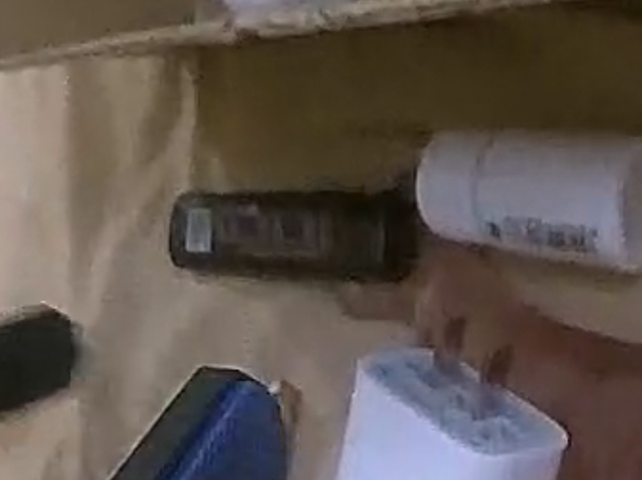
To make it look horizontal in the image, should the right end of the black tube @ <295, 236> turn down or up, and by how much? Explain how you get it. Ends: right <425, 238>; left <166, 233>
Result: Turn it 1 degree up.
